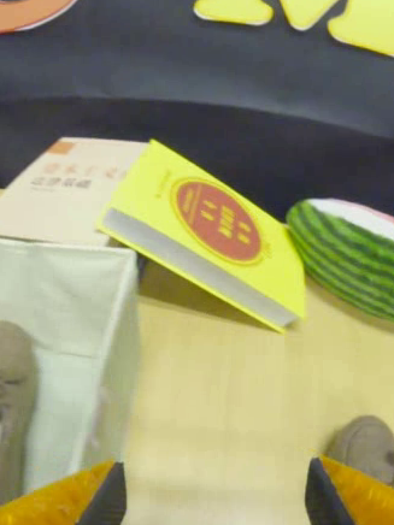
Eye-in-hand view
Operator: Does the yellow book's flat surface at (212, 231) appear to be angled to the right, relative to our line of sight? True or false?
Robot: True.
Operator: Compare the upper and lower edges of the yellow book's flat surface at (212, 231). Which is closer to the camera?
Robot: Lower.
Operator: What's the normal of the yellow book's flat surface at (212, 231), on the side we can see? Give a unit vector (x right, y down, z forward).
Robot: x=0.58, y=-0.55, z=-0.60
